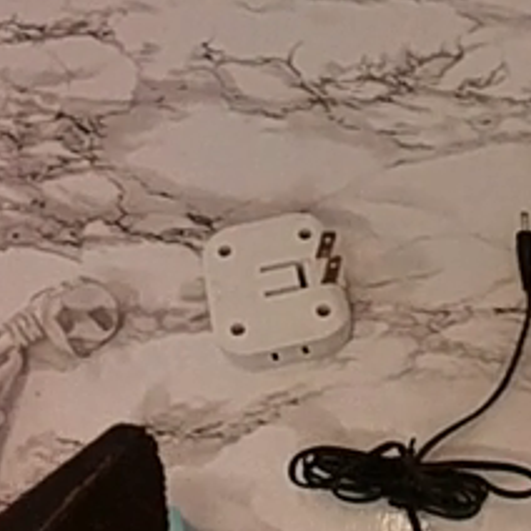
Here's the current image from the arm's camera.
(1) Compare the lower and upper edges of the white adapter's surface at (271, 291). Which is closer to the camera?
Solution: The lower edge.
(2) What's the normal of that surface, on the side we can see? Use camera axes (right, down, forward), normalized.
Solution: (-0.17, -0.55, -0.81)
